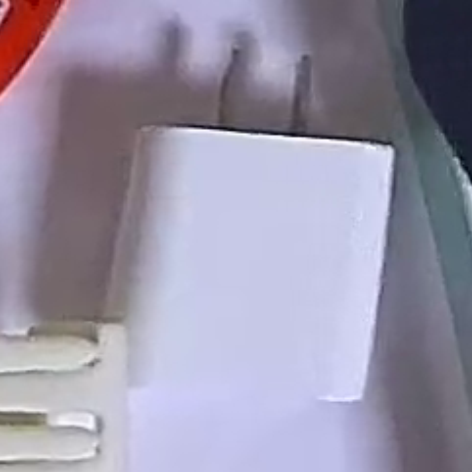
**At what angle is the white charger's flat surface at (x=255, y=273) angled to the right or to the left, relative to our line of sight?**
to the right by 14°

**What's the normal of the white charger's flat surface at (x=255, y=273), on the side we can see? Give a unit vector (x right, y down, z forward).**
x=0.23, y=-0.02, z=-0.97

